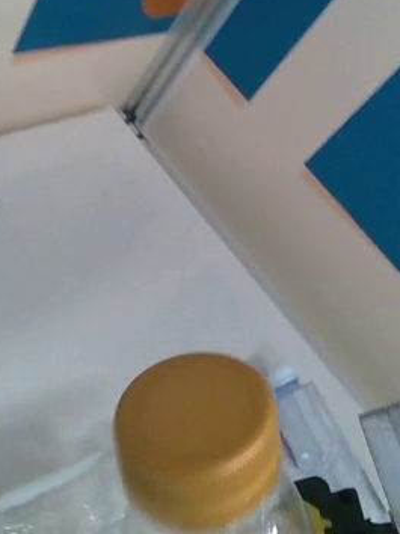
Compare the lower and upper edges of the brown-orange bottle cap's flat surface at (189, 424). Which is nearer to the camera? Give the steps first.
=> Normal (right, down, forward): [-0.10, -0.74, -0.66]
Result: Lower
